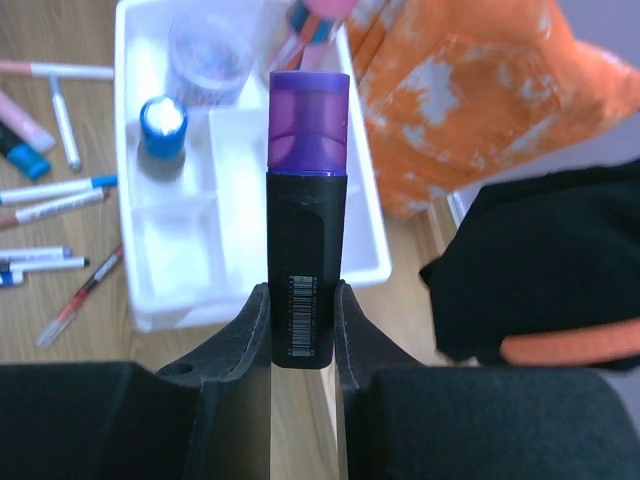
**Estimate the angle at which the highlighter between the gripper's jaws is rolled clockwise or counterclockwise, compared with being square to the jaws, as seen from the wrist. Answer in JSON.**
{"direction": "CW", "degrees": 4}

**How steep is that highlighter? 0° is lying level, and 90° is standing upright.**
27°

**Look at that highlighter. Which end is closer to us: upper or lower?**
Upper

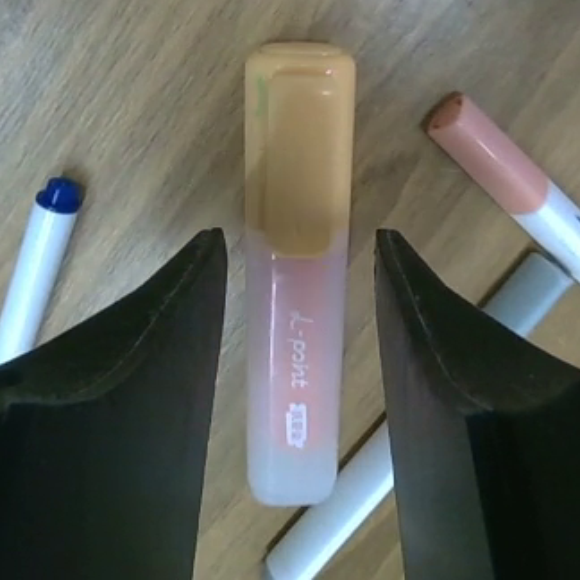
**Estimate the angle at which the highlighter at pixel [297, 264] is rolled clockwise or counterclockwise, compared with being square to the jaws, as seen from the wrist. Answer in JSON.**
{"direction": "CW", "degrees": 3}

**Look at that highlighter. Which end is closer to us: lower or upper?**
Upper

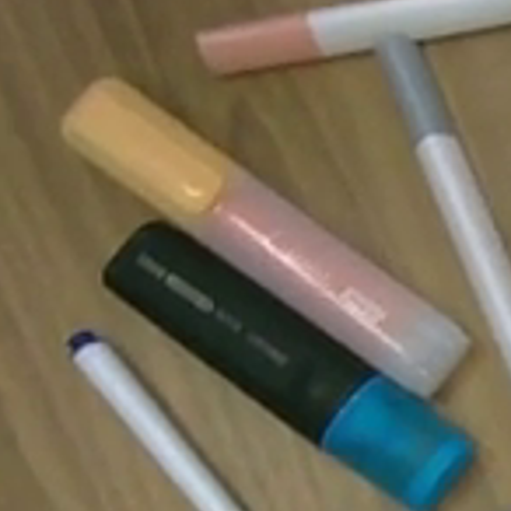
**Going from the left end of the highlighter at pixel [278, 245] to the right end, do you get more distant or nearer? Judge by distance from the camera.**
Nearer

